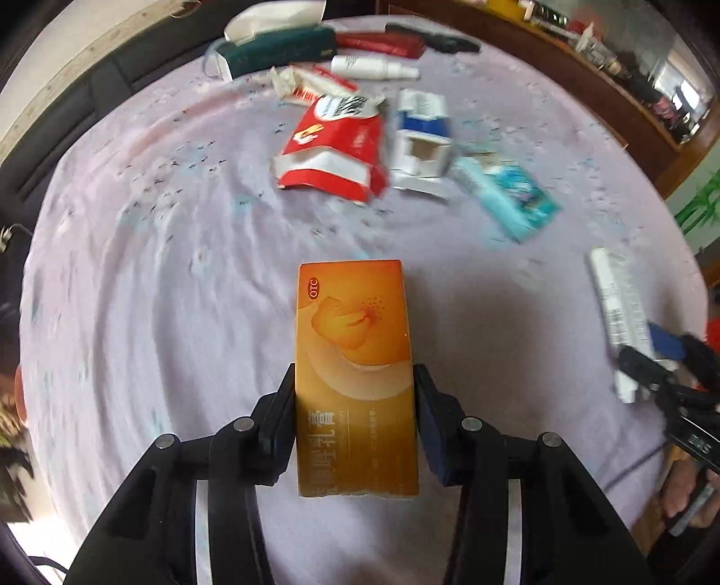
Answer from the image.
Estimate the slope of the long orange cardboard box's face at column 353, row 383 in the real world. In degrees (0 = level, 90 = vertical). 2 degrees
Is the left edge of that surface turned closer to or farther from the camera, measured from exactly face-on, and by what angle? farther by 2 degrees
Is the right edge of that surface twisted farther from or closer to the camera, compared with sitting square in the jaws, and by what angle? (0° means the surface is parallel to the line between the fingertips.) closer by 2 degrees
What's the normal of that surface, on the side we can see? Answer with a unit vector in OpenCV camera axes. [-0.01, -0.38, -0.93]
